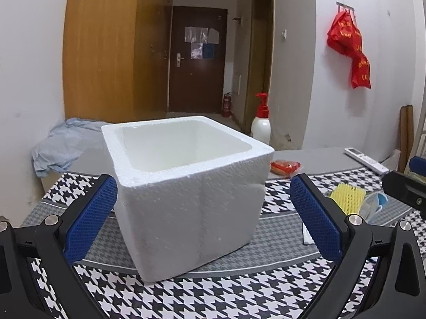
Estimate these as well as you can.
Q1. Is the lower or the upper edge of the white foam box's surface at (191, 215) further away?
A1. The lower edge

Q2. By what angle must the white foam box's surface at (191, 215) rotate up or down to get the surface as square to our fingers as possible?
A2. 0 degrees

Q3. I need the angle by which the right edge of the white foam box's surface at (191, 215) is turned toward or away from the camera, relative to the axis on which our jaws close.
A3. 31 degrees away from the camera

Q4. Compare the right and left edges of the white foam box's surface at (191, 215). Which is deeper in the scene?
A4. The right edge

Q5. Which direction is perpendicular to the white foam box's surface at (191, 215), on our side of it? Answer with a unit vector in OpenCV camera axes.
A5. (0.56, 0.40, -0.72)

